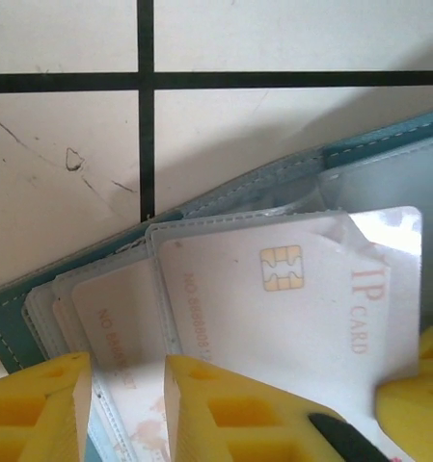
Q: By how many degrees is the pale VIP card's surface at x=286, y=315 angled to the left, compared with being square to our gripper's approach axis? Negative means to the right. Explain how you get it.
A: Normal (right, down, forward): x=0.05, y=0.36, z=-0.93
Fingers: x=-0.21, y=-0.44, z=0.87
Result: 10
